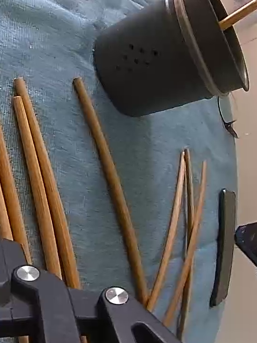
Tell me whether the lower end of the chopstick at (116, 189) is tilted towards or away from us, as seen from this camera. Away
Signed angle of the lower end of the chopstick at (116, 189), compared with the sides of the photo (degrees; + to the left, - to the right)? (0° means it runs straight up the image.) -17
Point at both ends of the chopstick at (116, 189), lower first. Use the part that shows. (142, 303) and (74, 78)
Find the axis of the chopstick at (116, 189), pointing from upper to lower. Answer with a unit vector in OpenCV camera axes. (0.31, 0.92, 0.24)
